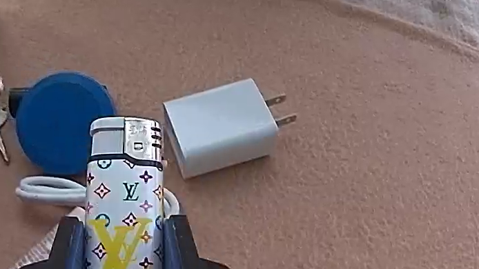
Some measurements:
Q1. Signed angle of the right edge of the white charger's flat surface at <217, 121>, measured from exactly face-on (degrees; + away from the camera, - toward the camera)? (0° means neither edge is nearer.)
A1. 5

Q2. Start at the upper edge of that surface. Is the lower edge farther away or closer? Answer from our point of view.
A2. closer

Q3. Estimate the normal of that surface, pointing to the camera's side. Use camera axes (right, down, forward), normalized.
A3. x=0.12, y=-0.51, z=-0.85

